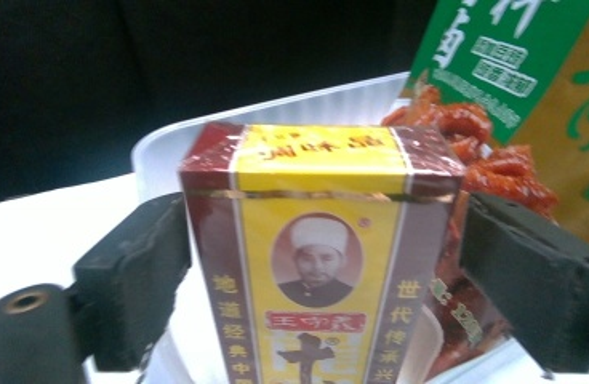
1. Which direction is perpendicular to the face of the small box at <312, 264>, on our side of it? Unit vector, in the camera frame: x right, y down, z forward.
(-0.04, 0.57, -0.82)
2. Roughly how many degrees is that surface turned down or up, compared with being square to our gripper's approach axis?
down by 17°
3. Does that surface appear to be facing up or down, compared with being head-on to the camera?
down
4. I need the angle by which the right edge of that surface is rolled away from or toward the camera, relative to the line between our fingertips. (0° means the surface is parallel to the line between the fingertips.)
toward by 2°
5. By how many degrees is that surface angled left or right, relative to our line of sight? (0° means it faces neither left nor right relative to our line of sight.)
0°
